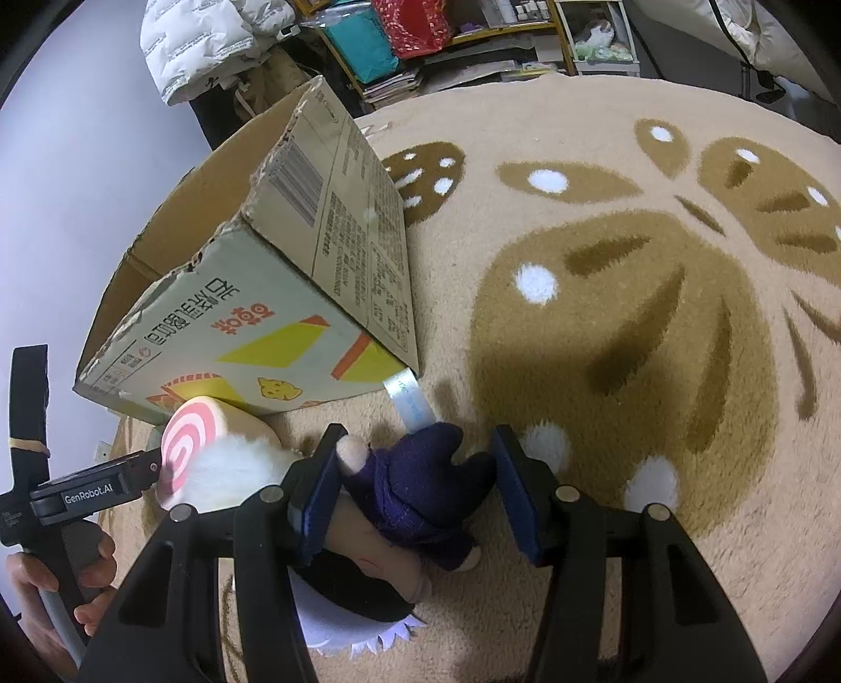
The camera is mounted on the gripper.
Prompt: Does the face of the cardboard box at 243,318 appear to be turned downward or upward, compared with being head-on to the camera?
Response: Down

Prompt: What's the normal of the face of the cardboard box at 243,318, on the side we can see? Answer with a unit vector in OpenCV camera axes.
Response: x=0.13, y=0.86, z=-0.49

